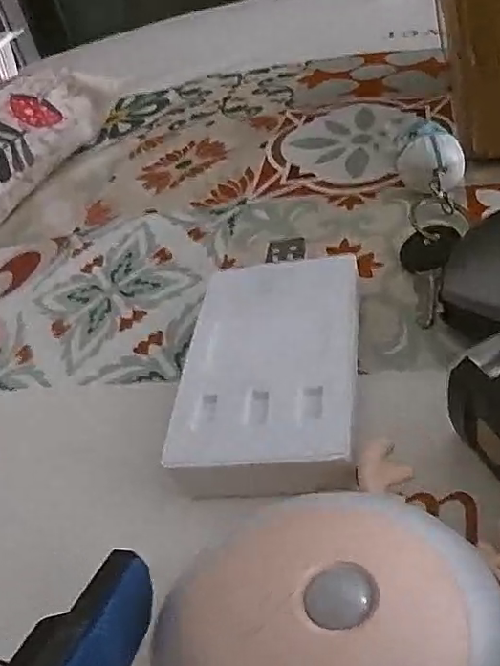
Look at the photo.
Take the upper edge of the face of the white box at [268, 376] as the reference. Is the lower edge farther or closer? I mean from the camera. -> closer
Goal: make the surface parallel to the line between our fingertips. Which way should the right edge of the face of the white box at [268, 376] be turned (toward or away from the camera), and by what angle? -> turn it away from the camera by 9°
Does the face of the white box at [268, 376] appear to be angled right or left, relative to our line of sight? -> left
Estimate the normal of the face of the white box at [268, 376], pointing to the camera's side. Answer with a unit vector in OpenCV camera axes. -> [-0.26, -0.69, -0.68]
